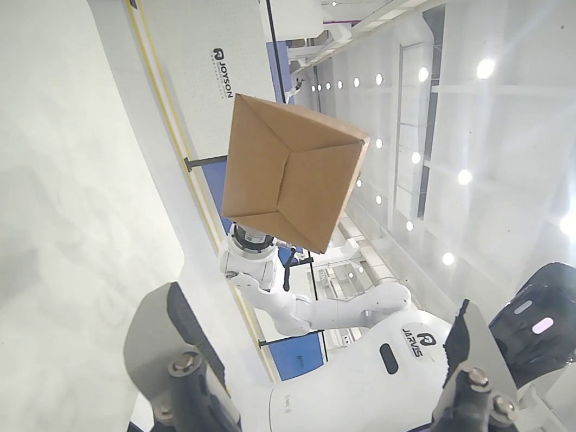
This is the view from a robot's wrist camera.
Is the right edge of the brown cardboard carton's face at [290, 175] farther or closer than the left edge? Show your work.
Normal (right, down, forward): (-0.32, 0.25, -0.91)
Result: closer
